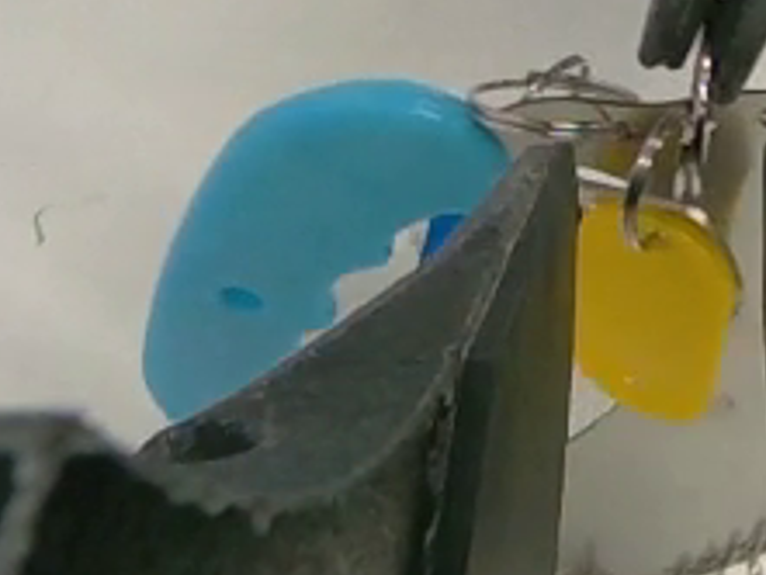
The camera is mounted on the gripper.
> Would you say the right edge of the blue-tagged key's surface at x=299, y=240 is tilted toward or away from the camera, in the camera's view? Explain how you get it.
Normal (right, down, forward): (-0.22, 0.68, -0.70)
Result: Toward the camera
